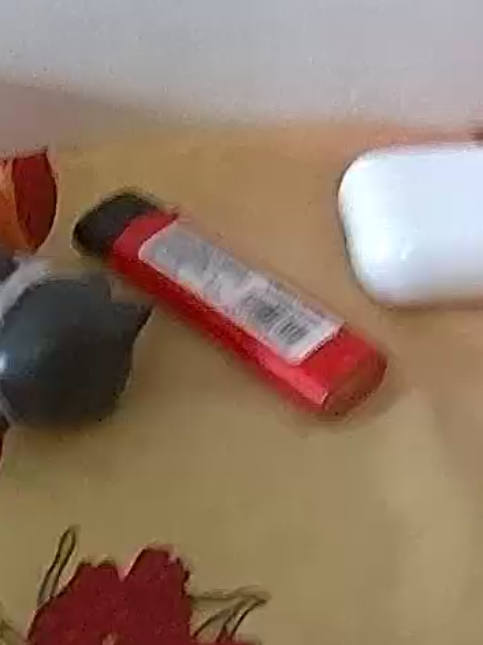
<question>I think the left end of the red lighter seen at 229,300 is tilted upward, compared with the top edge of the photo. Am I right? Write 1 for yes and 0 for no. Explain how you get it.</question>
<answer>Ends: left 86,208; right 368,401
Result: 1</answer>
